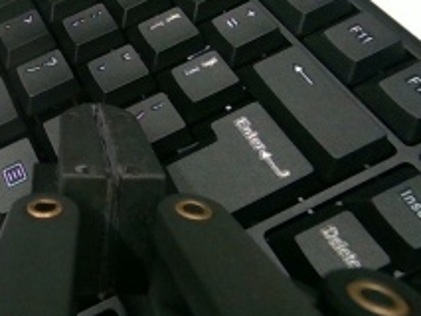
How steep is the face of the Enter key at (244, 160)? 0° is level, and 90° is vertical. 2°
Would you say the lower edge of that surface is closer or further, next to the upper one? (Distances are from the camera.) closer
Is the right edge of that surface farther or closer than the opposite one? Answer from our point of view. farther
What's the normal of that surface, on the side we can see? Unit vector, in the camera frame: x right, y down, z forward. x=0.12, y=-0.38, z=-0.92
